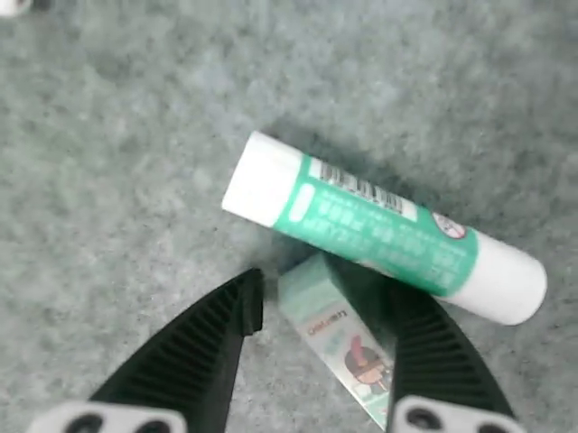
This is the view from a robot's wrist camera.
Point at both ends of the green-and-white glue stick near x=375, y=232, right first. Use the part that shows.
x=540, y=306 and x=234, y=170

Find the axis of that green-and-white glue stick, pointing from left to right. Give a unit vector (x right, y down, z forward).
[0.91, 0.39, 0.15]

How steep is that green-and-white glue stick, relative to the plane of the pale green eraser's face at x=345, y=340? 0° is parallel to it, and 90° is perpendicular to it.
3 deg.

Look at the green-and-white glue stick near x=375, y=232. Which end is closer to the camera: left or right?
Left.

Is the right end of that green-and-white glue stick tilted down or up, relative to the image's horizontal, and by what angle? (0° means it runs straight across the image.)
24 deg down.

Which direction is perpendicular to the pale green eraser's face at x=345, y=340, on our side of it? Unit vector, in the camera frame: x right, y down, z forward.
[-0.04, 0.31, -0.95]

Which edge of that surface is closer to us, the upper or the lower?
Upper.

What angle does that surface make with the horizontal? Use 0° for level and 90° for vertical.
3 deg.

